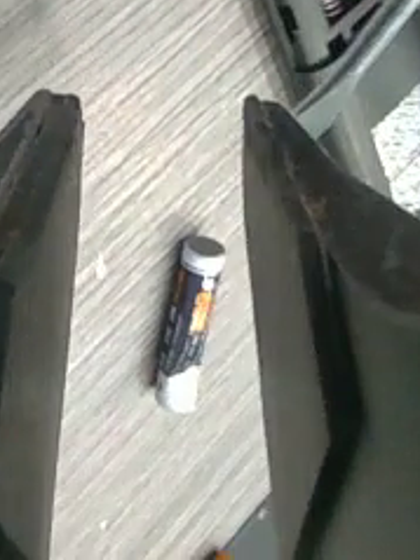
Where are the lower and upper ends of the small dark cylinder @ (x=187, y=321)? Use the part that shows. (x=166, y=411) and (x=206, y=235)
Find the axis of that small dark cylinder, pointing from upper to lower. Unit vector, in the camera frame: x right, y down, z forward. [-0.21, 0.87, 0.45]
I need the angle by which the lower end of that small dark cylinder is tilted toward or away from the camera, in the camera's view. away from the camera by 30 degrees
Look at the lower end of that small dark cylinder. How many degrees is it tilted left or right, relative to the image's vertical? left by 13 degrees
